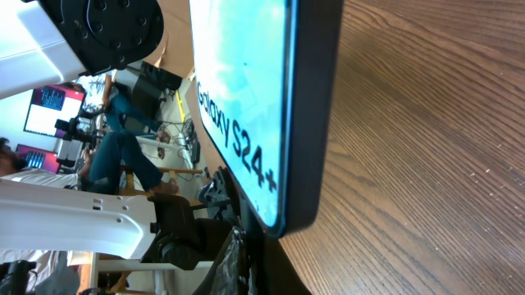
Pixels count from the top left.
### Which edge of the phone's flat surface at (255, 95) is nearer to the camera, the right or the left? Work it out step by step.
Normal (right, down, forward): (-0.92, 0.13, -0.37)
Result: Right.

